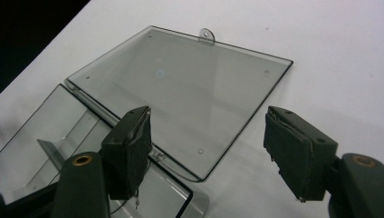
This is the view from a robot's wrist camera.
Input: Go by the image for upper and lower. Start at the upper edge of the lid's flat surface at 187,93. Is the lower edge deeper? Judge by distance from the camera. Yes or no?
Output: no
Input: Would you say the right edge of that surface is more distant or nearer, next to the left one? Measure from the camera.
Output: nearer
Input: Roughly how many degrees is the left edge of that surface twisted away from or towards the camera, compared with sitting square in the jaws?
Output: away by 21 deg
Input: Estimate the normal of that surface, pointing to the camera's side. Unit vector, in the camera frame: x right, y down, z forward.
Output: [-0.35, -0.45, -0.82]
